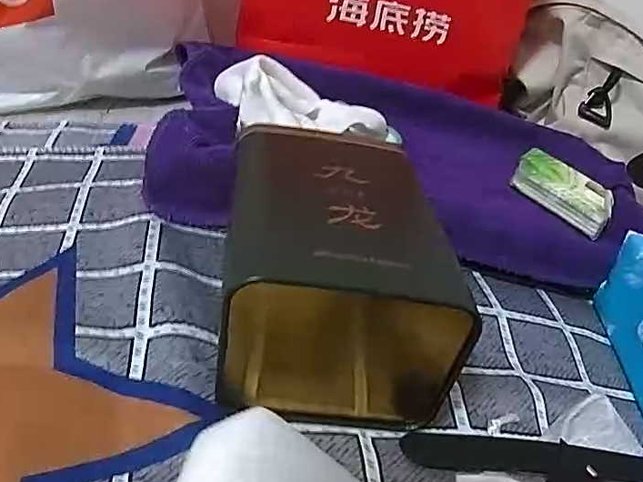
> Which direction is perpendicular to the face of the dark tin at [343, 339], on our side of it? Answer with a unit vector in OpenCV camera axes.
x=0.07, y=0.57, z=-0.82
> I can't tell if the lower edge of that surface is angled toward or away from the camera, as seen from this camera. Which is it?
away
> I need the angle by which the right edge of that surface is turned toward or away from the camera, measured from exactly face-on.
6 degrees away
